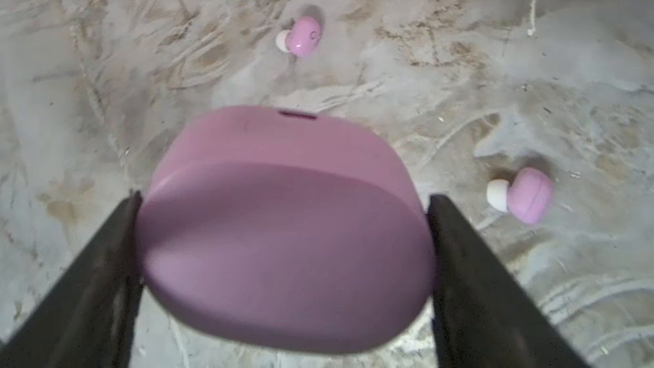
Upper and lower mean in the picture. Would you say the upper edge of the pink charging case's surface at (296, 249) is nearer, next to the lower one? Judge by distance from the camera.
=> Yep.
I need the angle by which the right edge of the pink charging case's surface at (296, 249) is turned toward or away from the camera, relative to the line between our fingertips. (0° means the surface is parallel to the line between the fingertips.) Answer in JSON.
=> {"direction": "toward", "degrees": 3}
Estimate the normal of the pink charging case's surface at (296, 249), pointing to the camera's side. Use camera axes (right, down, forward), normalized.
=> [0.04, 0.55, -0.84]
